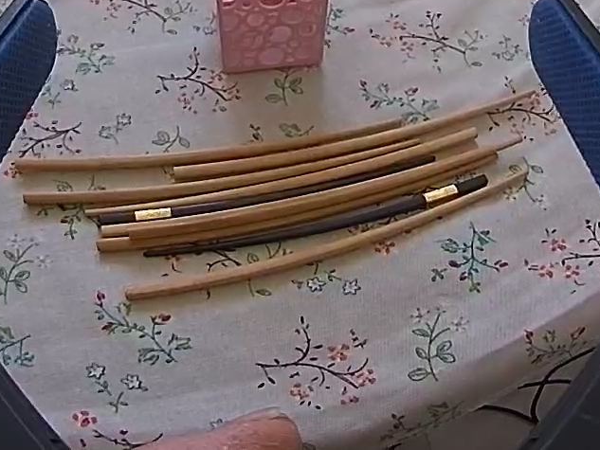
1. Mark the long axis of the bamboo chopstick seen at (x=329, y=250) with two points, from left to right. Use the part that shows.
(x=123, y=293) and (x=526, y=173)
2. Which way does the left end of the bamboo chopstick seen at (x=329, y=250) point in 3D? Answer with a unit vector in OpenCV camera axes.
(-0.95, 0.28, -0.16)
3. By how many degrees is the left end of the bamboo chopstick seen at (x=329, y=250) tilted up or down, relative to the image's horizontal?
down by 17°
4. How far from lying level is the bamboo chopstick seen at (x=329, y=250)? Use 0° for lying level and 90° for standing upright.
0°
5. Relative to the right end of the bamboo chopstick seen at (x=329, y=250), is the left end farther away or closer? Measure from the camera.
closer
